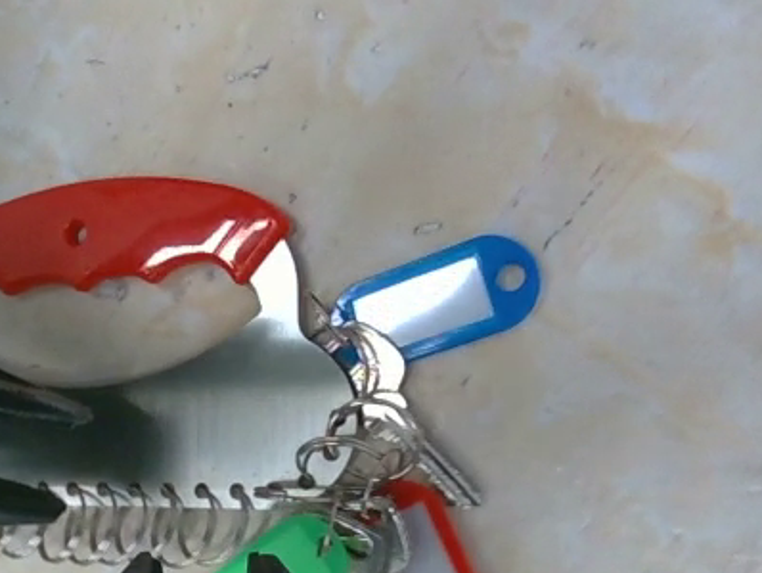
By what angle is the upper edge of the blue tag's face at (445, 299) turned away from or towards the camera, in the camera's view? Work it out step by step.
Normal (right, down, forward): [-0.15, -0.11, -0.98]
Result: 5° away
